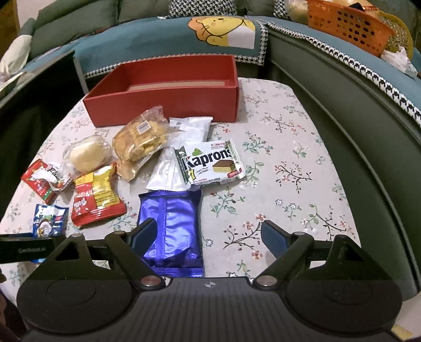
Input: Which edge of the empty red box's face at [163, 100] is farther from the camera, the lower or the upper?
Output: Lower
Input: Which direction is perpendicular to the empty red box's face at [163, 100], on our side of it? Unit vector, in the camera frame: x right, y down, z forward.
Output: x=-0.05, y=0.76, z=-0.64
